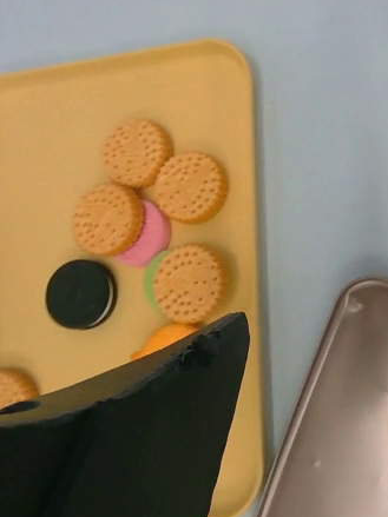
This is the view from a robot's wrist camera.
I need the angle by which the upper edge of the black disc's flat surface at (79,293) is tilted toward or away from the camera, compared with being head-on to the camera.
5° away from the camera
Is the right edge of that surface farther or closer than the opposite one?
closer
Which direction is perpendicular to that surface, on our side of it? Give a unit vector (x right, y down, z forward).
(-0.54, -0.12, -0.83)
